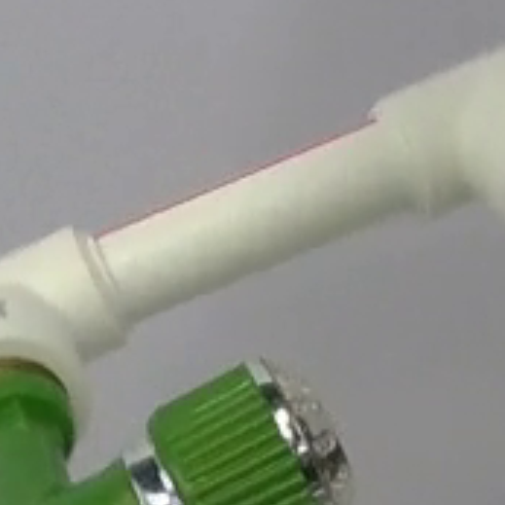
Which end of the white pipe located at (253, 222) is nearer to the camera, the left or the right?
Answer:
left
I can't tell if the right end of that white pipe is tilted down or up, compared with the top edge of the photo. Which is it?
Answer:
up
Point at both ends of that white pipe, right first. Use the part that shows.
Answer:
(403, 157) and (107, 286)
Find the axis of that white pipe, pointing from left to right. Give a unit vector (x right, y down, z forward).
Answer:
[0.91, -0.39, 0.15]
